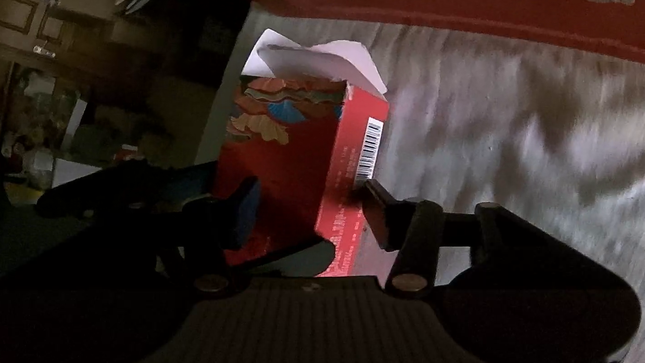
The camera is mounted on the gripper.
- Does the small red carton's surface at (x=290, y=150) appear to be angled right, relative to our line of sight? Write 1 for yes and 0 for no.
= 0
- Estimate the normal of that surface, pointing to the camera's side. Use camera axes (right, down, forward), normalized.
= x=-0.62, y=-0.04, z=-0.79
